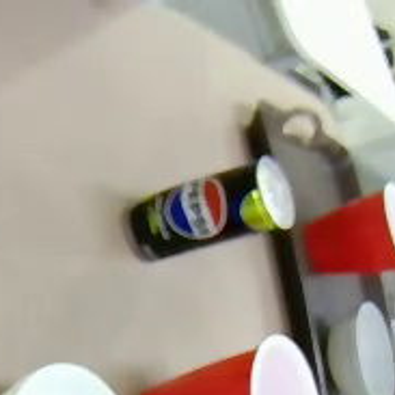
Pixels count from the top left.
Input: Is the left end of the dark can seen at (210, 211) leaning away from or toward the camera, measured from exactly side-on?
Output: away from the camera
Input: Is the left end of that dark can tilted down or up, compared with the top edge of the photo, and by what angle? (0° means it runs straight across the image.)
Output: 17° down
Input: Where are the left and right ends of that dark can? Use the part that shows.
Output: (130, 236) and (290, 188)
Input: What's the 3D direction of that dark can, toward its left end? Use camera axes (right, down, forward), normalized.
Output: [-0.85, 0.29, 0.44]
